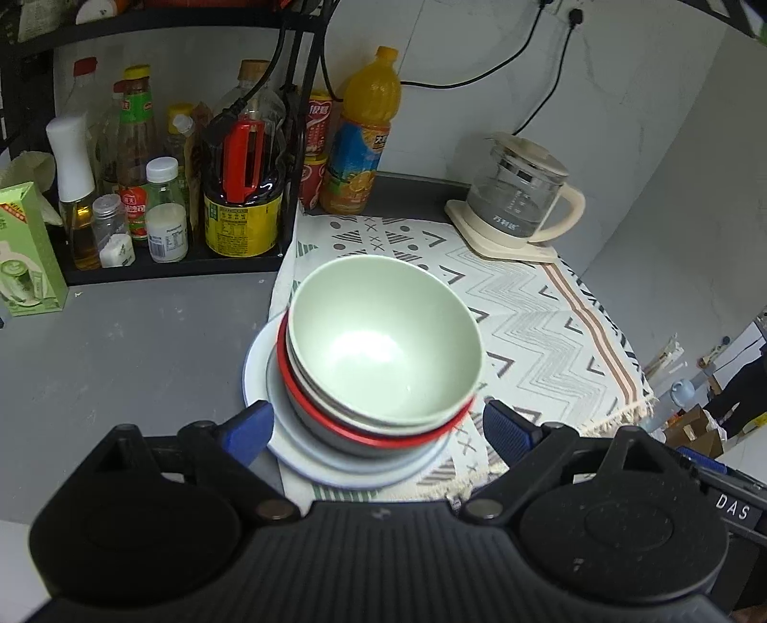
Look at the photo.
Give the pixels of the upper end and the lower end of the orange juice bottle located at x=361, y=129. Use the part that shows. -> x=388, y=47 and x=338, y=214
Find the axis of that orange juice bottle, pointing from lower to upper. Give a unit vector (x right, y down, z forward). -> [0.29, -0.72, -0.64]
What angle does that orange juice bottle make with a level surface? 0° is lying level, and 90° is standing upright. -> 83°
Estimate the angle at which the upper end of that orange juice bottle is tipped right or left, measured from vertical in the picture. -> right by 17°
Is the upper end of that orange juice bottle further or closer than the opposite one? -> closer
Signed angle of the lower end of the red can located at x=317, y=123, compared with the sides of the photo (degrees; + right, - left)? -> -7
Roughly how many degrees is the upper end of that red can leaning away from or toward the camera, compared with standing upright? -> away by 3°
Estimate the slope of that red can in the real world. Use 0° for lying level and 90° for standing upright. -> 84°
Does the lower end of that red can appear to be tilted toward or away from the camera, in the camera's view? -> away
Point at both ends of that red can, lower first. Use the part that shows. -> x=313, y=156 and x=321, y=90
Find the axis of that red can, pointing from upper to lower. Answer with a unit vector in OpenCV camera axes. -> [-0.19, 0.68, 0.71]
